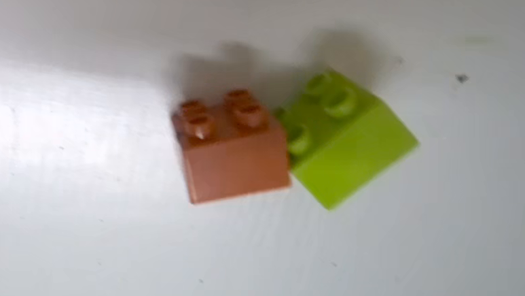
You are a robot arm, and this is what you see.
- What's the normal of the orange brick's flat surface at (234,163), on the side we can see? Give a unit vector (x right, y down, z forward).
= (0.33, 0.35, -0.87)
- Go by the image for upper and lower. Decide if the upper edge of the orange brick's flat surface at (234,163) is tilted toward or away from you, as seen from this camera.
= Toward
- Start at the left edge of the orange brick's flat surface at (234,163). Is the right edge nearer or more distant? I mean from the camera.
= More distant
